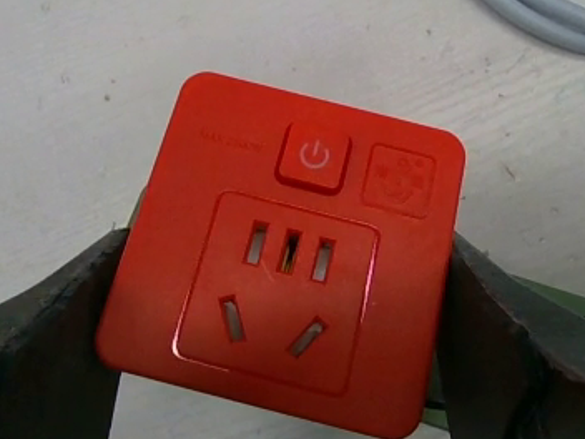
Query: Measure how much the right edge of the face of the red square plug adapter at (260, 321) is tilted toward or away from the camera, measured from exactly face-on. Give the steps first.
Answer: Normal (right, down, forward): [-0.02, -0.19, -0.98]
Result: 4° toward
